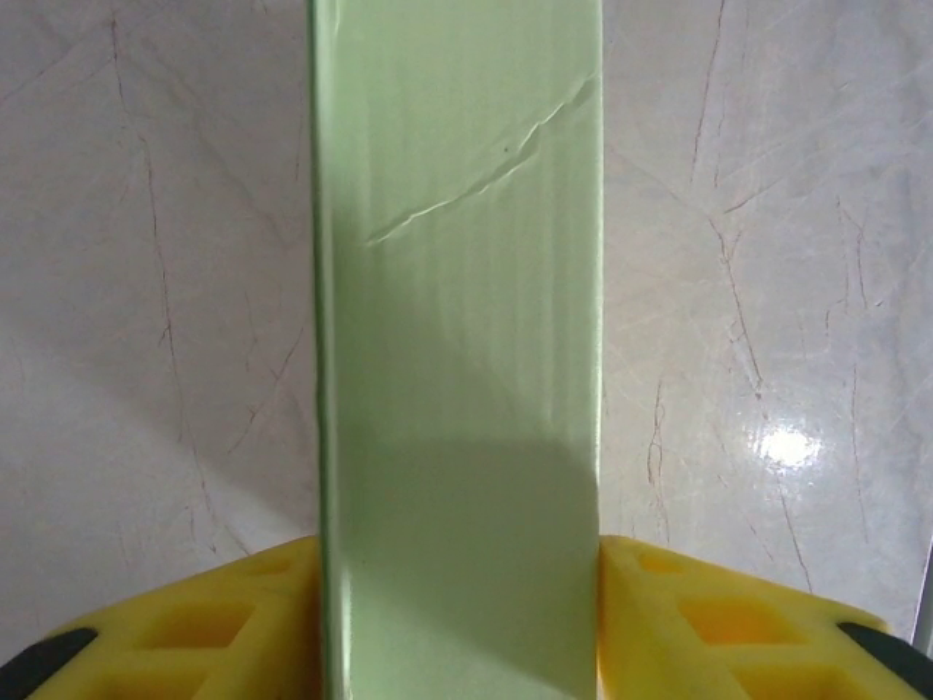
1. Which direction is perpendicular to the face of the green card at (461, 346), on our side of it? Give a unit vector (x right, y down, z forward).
[0.14, 0.03, -0.99]
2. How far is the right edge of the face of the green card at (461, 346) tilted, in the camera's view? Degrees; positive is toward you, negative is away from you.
-8
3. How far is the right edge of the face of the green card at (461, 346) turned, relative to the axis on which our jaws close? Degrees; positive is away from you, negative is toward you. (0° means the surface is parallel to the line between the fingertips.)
7
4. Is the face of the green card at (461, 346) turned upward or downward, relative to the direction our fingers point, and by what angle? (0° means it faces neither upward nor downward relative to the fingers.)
Upward by 24°.
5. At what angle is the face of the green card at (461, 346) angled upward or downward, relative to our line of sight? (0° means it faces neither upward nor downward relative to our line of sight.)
Downward by 1°.
